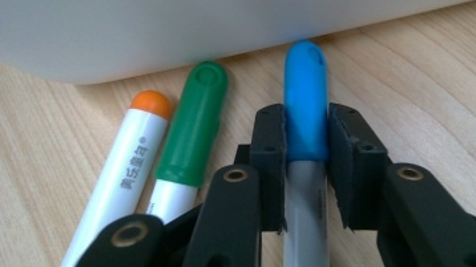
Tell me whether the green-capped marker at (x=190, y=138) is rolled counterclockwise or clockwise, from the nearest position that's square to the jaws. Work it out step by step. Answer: Ends: upper (x=212, y=62); lower (x=166, y=222)
Axis, lower to upper (right, down, forward): (0.22, -0.96, 0.20)
Fingers: (0.13, -0.39, 0.91)
Result: Clockwise
